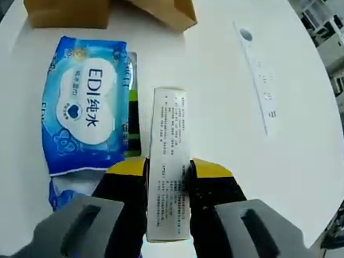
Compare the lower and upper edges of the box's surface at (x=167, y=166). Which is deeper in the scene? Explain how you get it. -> Normal (right, down, forward): [0.13, -0.36, -0.93]
Result: Upper
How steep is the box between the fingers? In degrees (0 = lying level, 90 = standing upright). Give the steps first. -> Ends: lower (x=169, y=241); upper (x=168, y=88)
Axis, upper to lower (right, down, forward): [0.01, 0.93, -0.36]
Up: [0.32, -0.17, -0.93]
Result: 11°
